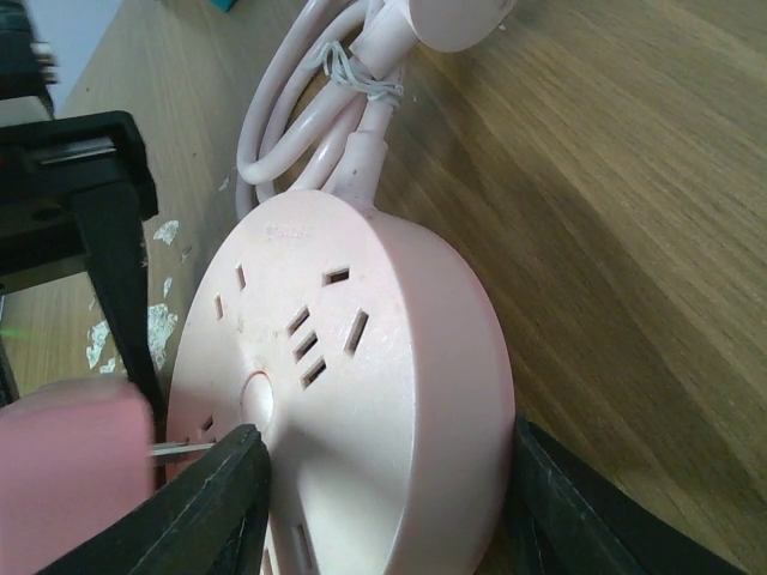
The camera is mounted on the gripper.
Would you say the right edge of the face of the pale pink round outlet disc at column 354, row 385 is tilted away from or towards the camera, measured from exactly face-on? Towards
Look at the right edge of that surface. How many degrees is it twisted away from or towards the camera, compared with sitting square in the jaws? 44 deg towards
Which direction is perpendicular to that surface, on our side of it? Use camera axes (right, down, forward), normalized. [-0.70, -0.18, -0.69]
